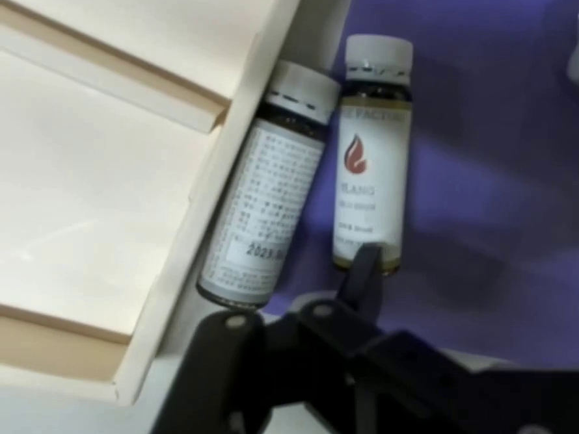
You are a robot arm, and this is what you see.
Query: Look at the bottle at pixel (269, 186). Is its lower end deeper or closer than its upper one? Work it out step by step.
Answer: Ends: lower (229, 307); upper (308, 68)
Axis, upper to lower (right, down, forward): [-0.30, 0.93, 0.20]
Result: Deeper.
